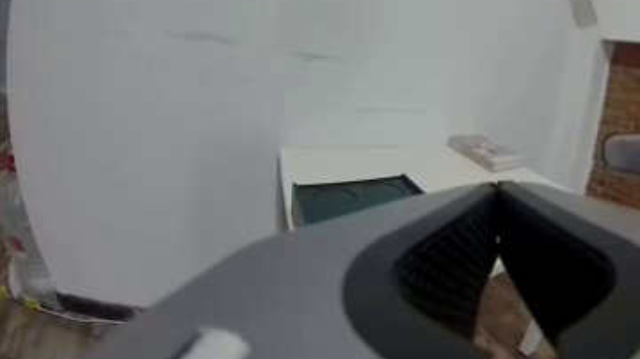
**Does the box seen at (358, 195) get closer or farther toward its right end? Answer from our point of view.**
Farther

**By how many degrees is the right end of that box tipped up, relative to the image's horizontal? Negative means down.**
11

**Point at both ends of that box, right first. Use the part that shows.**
(419, 181) and (292, 206)

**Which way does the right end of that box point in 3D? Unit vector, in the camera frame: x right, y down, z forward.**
(0.94, -0.11, 0.33)

